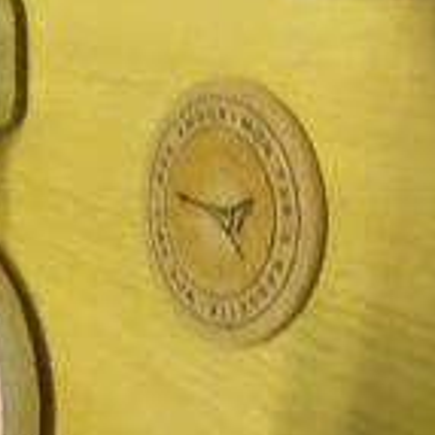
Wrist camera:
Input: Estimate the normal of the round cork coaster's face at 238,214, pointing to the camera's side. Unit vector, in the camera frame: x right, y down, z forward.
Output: (-0.78, -0.05, -0.62)
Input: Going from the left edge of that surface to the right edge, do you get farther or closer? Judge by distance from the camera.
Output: closer
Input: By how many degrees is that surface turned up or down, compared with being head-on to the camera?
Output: 4 degrees up
